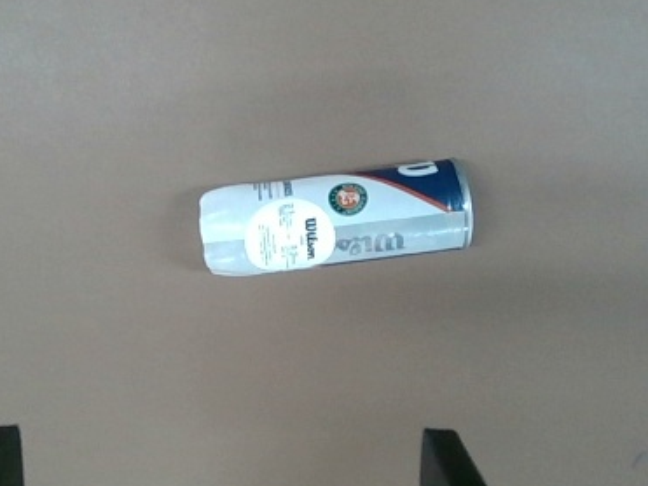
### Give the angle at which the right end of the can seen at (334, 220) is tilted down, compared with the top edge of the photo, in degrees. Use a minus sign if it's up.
-7

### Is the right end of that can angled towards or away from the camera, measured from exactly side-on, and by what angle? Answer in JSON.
{"direction": "away", "degrees": 7}

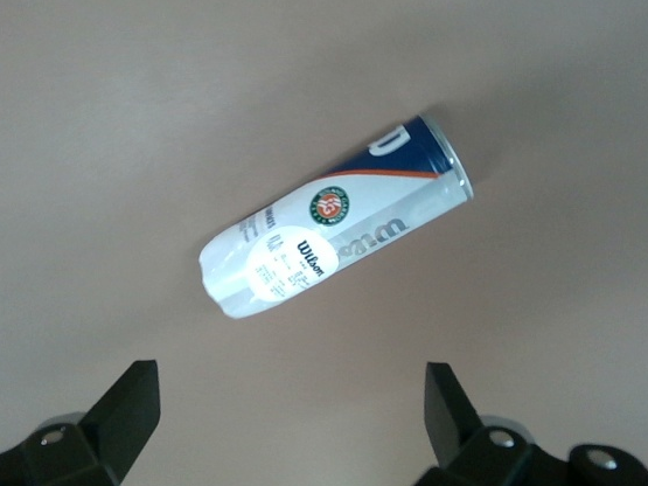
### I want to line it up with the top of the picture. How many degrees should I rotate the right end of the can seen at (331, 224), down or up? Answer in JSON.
{"turn": "down", "degrees": 30}

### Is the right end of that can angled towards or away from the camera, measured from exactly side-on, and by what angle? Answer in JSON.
{"direction": "towards", "degrees": 7}

